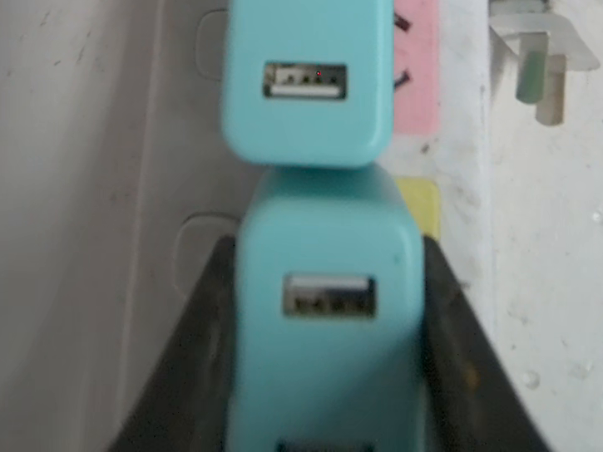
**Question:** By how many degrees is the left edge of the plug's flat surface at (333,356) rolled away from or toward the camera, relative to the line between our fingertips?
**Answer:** 0°

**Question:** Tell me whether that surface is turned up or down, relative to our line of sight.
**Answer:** Down

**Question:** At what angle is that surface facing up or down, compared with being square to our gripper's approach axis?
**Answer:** 37° up

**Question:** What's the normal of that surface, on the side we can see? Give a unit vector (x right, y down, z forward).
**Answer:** (-0.02, 0.25, -0.97)

